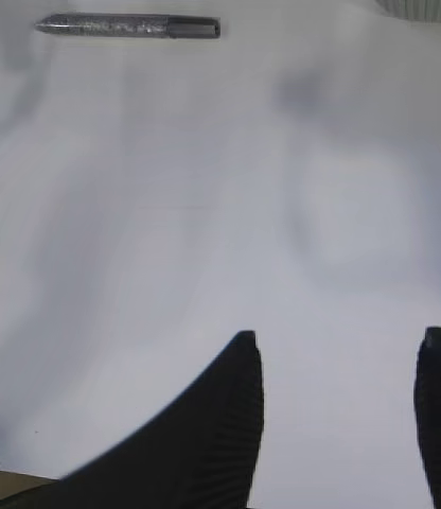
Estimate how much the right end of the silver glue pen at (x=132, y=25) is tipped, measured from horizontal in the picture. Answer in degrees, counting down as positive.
2
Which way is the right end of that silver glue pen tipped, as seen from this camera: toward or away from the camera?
Toward.
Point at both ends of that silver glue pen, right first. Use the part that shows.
(x=220, y=29) and (x=35, y=23)
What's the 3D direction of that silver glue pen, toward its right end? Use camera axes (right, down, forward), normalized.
[0.94, 0.08, -0.33]
